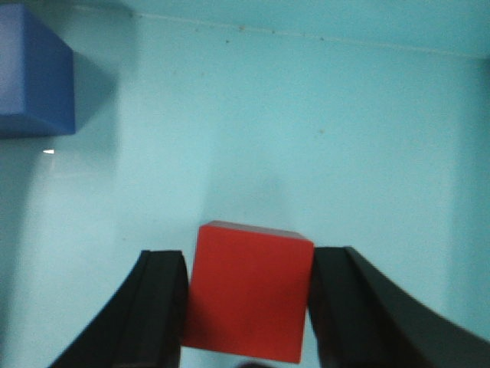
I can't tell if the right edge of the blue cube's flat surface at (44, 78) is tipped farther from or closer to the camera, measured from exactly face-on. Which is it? farther
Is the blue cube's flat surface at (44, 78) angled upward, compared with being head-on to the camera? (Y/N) Y
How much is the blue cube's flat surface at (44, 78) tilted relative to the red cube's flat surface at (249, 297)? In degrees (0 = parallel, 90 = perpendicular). 86°
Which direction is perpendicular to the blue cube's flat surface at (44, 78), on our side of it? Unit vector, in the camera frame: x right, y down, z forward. x=1.00, y=-0.08, z=-0.01
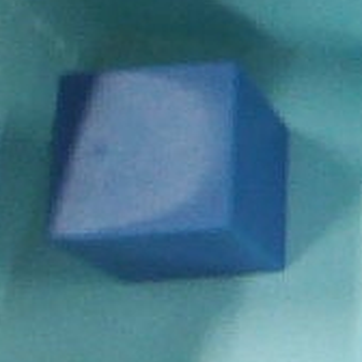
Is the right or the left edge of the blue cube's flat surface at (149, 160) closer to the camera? right
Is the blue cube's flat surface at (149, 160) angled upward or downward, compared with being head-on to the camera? up
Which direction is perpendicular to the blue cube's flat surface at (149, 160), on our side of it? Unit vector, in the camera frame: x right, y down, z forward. x=-0.34, y=-0.36, z=-0.87
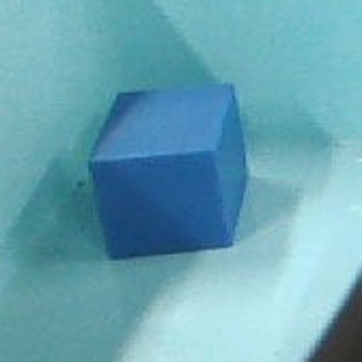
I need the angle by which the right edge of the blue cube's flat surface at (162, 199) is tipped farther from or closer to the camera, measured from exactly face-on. closer by 9°
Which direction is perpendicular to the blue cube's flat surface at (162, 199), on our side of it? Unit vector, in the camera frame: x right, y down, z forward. x=-0.10, y=0.62, z=-0.78
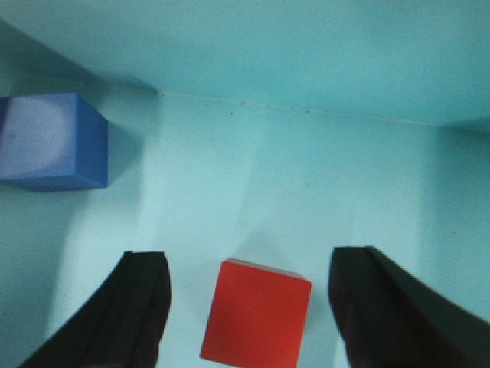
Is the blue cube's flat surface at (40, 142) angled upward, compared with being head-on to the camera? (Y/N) Y
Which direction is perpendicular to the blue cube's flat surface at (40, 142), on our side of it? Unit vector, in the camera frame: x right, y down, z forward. x=0.00, y=-0.21, z=-0.98
